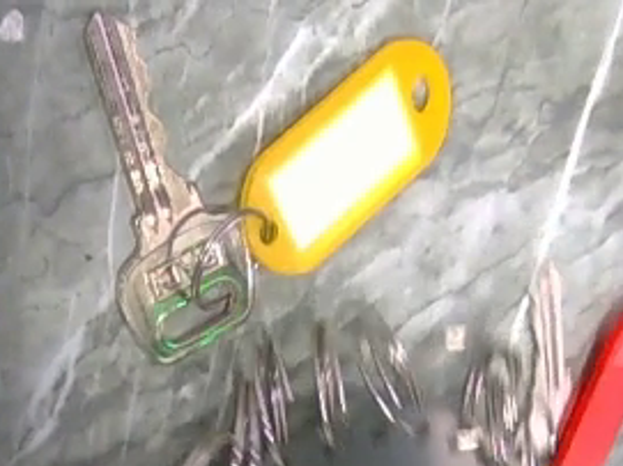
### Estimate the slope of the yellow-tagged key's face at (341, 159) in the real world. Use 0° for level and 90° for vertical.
4°

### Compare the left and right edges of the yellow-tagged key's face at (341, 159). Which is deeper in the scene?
right

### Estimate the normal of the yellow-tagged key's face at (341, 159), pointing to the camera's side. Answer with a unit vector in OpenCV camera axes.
[0.61, 0.08, -0.79]

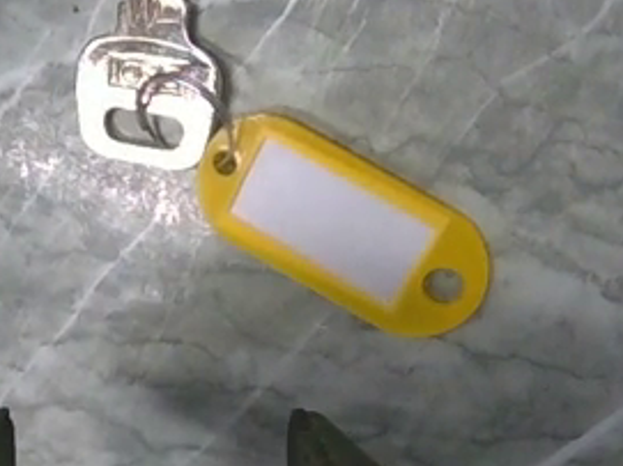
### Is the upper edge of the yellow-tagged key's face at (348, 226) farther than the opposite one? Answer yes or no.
no

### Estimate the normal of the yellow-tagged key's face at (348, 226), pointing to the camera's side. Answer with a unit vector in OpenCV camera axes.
[-0.18, 0.22, -0.96]

